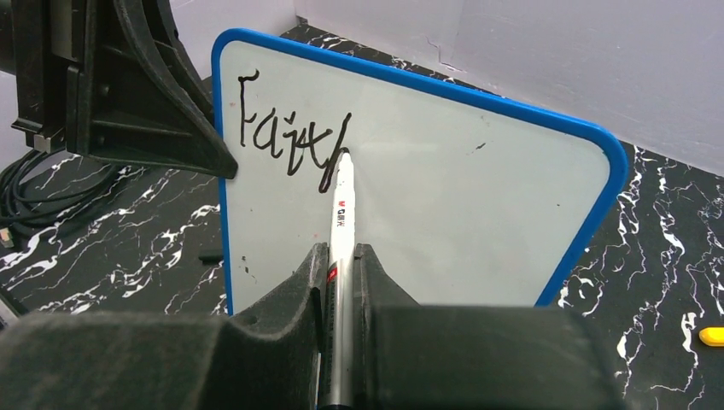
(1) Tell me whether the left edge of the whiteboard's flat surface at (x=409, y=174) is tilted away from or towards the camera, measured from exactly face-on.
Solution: away
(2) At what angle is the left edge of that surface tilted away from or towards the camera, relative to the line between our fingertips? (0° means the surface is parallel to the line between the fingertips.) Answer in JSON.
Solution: {"direction": "away", "degrees": 26}
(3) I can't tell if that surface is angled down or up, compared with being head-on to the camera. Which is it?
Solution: down
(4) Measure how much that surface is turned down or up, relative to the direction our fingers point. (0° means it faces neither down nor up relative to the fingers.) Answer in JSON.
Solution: {"direction": "up", "degrees": 20}
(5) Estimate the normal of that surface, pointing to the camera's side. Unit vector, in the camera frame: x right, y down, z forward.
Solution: x=-0.43, y=0.45, z=-0.78
